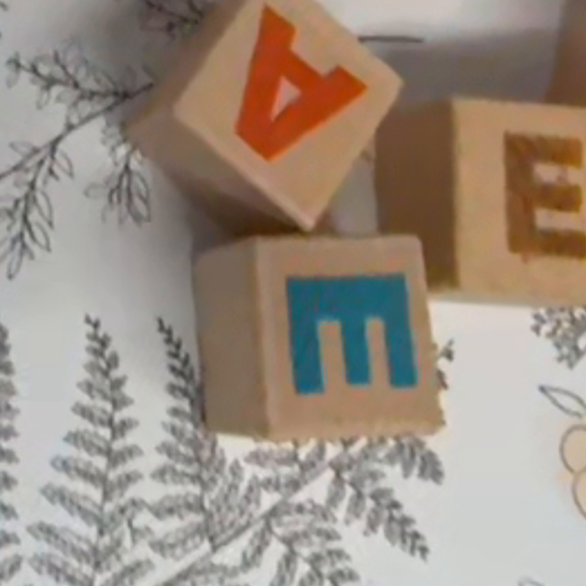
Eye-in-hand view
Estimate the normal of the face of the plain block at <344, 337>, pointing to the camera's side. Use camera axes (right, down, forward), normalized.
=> (0.37, -0.05, -0.93)
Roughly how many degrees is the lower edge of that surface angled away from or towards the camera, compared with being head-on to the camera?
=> towards the camera by 2 degrees
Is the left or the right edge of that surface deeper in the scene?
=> the right edge
